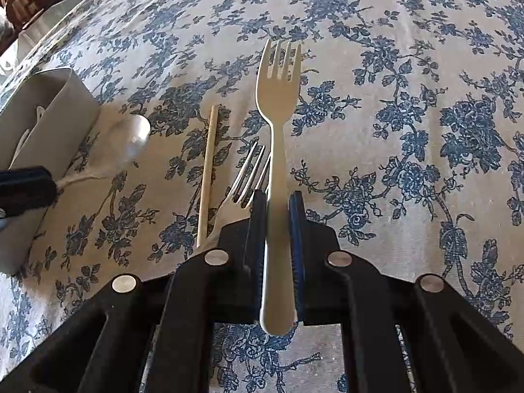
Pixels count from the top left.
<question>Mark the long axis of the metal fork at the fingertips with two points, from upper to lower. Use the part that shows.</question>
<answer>x=277, y=40 and x=279, y=335</answer>
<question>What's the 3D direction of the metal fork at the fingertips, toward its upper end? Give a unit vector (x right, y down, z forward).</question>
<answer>[0.02, -0.89, 0.46]</answer>
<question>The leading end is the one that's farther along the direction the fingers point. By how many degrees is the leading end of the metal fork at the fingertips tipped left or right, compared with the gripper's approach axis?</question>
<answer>0 degrees</answer>
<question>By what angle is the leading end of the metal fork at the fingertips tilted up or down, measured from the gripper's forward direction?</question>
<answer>35 degrees up</answer>
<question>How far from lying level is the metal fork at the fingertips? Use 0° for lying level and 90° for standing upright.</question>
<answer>1 degree</answer>
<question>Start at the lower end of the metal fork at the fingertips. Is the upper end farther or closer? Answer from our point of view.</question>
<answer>farther</answer>
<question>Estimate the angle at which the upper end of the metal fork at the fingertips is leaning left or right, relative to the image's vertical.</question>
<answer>0 degrees</answer>
